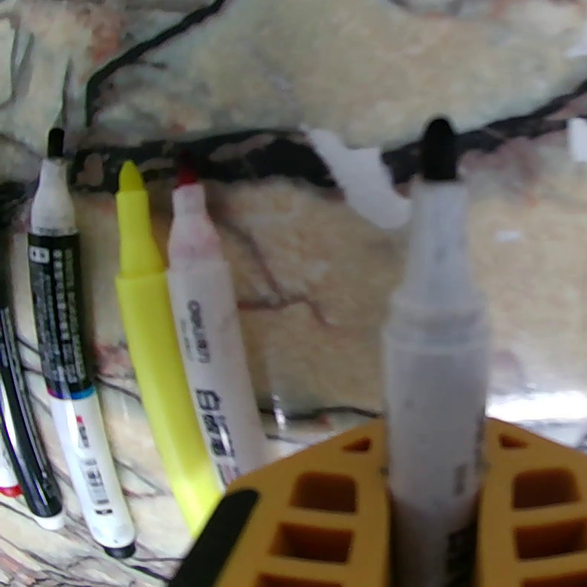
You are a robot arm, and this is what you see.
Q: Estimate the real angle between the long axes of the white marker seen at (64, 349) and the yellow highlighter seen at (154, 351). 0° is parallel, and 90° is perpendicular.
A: 7°
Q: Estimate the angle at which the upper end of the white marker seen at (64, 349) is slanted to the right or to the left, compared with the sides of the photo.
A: left by 9°
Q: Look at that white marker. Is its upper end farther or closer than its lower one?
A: closer
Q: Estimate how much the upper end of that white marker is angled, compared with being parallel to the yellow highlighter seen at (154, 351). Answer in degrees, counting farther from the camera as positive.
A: -5
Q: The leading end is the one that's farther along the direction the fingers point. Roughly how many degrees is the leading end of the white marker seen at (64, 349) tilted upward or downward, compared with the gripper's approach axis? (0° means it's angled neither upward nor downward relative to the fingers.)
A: up by 64°
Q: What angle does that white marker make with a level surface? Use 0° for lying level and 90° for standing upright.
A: 2°
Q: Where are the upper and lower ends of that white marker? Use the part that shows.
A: (56, 128) and (124, 557)
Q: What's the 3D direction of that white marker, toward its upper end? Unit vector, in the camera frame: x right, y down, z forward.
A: [0.01, -0.97, -0.22]
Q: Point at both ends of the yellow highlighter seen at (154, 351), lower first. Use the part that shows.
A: (208, 531) and (132, 161)
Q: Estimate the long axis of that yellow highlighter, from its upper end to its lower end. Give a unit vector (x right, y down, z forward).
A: [0.11, 0.98, 0.18]
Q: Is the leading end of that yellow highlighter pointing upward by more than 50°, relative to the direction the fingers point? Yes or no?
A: yes
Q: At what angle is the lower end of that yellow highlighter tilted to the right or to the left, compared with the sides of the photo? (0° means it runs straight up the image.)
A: right by 12°
